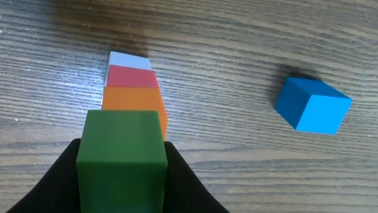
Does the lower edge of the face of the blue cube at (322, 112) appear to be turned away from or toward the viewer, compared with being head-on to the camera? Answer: Away from the viewer
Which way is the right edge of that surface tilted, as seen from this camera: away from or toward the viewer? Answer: Away from the viewer
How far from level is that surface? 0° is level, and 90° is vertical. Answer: 2°
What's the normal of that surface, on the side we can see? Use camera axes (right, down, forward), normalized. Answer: (0.20, 0.46, -0.86)
